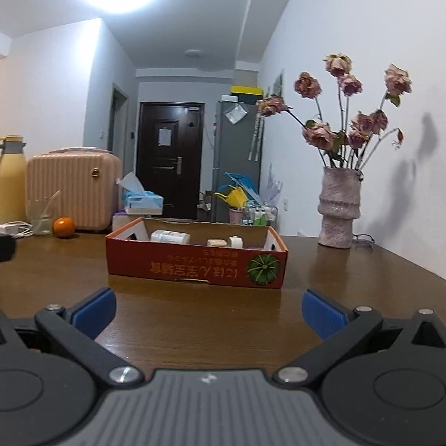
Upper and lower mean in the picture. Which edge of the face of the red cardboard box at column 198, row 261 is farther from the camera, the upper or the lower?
lower
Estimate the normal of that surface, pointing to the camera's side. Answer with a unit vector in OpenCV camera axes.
[-0.02, 0.20, -0.98]
